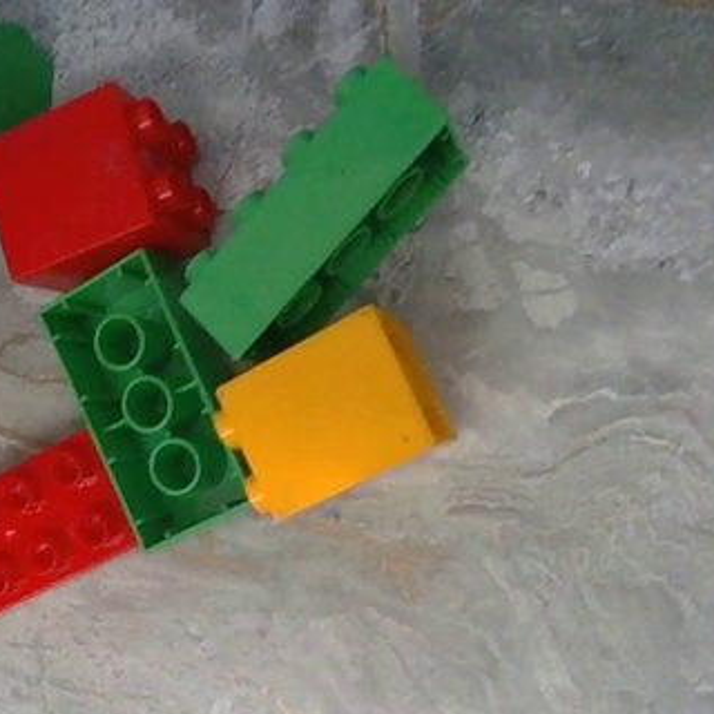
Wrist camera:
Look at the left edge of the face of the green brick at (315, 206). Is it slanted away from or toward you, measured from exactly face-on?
away

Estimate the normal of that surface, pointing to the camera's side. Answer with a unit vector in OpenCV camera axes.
x=-0.24, y=-0.04, z=-0.97

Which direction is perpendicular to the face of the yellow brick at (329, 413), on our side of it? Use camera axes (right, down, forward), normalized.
x=-0.22, y=-0.07, z=-0.97

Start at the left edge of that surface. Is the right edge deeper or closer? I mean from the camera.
closer

